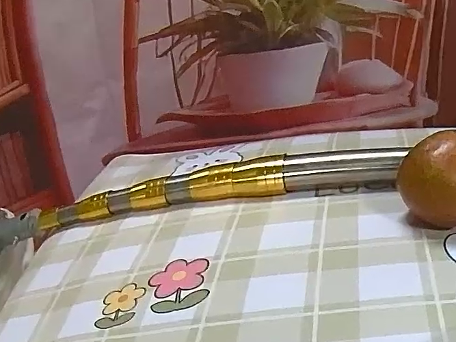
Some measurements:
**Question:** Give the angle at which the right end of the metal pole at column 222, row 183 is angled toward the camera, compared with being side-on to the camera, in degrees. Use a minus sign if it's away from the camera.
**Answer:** 23

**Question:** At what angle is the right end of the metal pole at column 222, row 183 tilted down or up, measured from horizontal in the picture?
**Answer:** Up by 9 degrees

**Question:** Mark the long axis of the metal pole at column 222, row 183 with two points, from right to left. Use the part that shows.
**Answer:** column 415, row 166 and column 37, row 224

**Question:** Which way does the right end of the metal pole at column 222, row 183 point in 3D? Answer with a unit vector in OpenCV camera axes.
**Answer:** [0.94, -0.09, -0.33]

